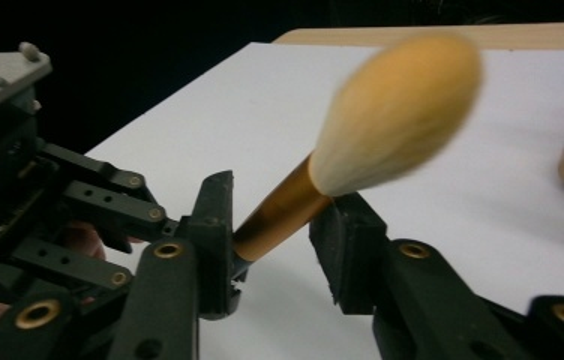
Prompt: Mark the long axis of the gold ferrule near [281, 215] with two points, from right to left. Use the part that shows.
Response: [326, 176] and [237, 254]

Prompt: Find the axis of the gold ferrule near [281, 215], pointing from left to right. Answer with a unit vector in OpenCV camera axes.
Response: (0.58, -0.58, -0.57)

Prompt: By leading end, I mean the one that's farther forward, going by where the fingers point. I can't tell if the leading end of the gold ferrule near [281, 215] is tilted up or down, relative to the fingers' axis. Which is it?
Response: down

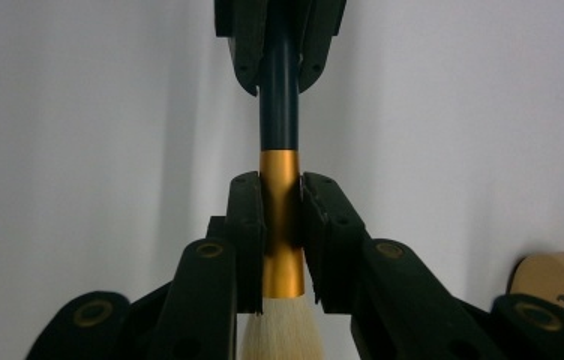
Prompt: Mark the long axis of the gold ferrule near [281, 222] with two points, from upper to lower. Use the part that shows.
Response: [280, 150] and [283, 297]

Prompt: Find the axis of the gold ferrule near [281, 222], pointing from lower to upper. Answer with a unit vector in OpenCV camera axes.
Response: (-0.02, -1.00, -0.03)

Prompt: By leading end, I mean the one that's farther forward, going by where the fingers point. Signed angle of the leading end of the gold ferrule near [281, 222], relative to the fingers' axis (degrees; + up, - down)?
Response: 73

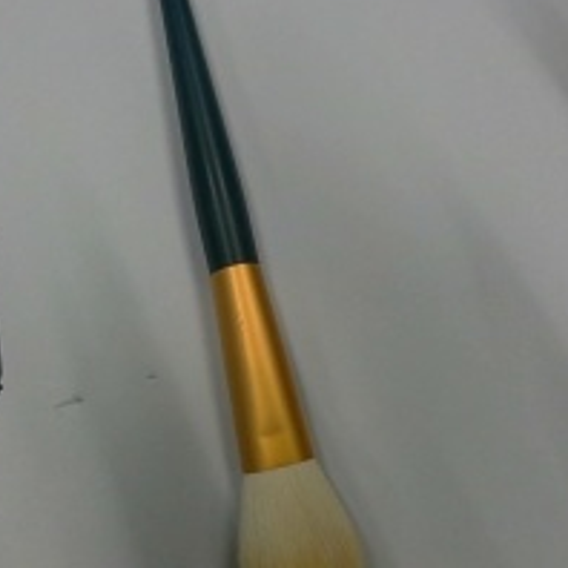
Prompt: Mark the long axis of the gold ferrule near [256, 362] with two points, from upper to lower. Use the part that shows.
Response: [236, 264] and [278, 466]

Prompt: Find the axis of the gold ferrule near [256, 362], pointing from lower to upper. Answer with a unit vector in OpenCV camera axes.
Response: (-0.22, -0.95, 0.24)

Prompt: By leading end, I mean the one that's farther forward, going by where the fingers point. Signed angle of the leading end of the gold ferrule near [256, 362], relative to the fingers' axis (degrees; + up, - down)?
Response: 52

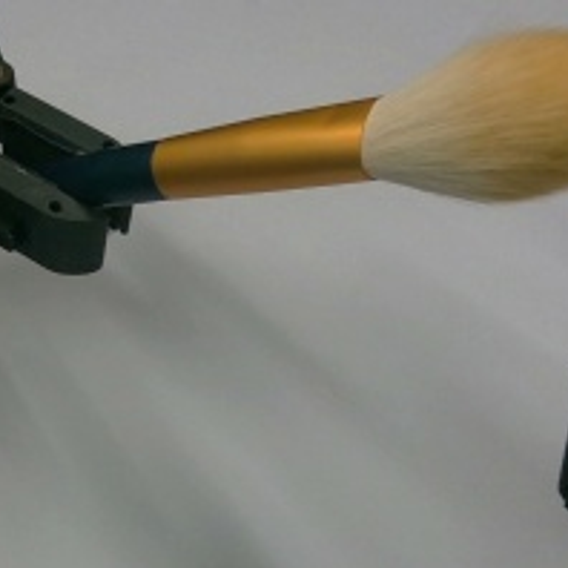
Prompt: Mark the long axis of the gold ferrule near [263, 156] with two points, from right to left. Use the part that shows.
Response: [376, 142] and [154, 169]

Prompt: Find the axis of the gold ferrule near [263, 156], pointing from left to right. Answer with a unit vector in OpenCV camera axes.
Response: (0.87, 0.02, -0.49)

